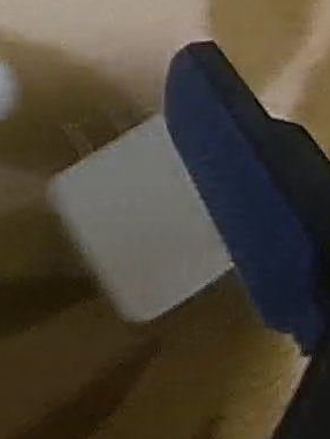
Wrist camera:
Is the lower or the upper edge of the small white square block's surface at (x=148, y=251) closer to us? lower
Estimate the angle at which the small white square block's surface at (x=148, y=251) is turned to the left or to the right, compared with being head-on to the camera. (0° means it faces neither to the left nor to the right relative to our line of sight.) 9° right
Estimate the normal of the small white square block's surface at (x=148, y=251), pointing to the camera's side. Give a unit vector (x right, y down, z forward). [0.18, -0.26, -0.95]
